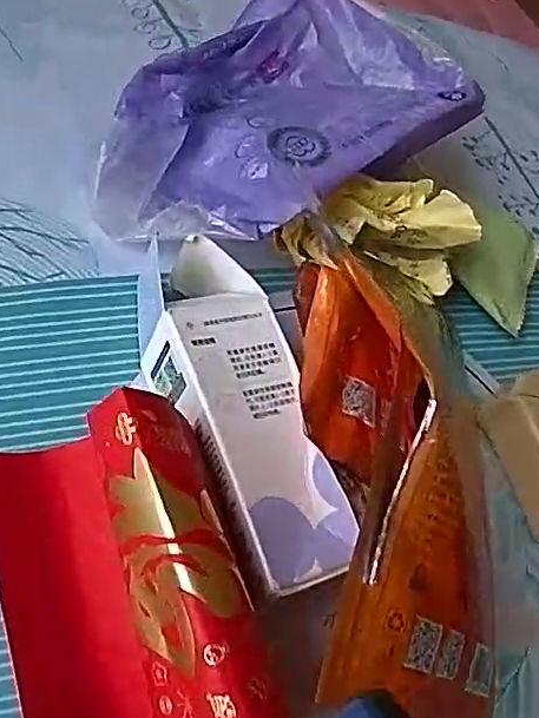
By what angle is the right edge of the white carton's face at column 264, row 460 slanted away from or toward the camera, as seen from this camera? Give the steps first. Normal (right, down, forward): [0.47, -0.48, -0.74]
Result: 31 degrees away from the camera
